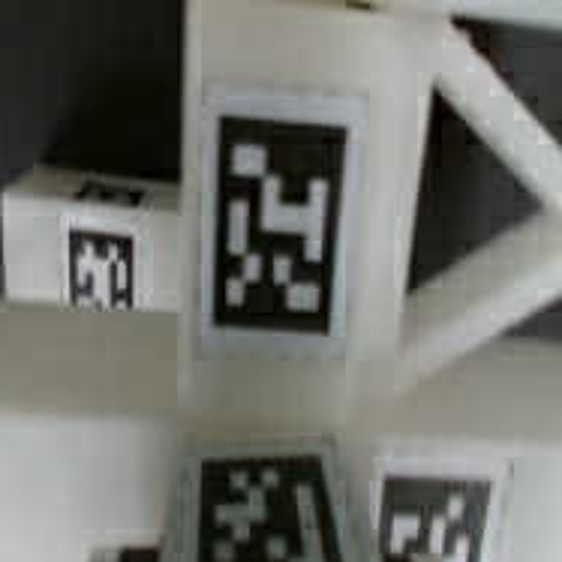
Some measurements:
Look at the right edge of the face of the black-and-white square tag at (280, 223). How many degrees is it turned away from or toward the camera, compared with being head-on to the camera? Away by 6°
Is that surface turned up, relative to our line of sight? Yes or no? No
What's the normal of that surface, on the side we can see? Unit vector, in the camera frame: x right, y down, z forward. x=0.10, y=0.34, z=-0.94
